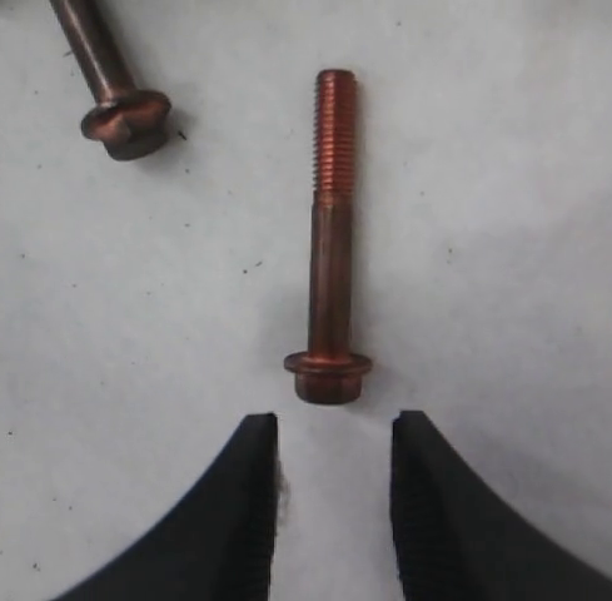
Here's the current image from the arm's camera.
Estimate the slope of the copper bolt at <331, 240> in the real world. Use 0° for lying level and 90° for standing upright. 4 degrees
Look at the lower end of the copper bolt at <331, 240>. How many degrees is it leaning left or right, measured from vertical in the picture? left by 3 degrees
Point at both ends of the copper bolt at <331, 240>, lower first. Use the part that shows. <324, 404> and <339, 70>
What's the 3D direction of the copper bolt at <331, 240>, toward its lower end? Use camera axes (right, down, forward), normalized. (-0.04, 0.99, 0.13)
